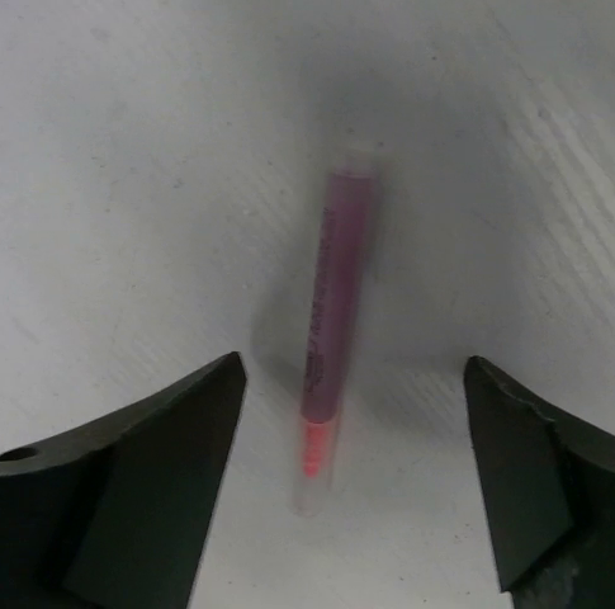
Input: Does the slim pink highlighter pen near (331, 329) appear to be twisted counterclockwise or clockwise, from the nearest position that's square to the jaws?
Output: CW
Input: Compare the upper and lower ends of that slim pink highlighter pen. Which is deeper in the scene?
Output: lower
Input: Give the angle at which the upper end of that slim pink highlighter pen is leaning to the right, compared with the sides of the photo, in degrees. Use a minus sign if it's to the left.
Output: 7
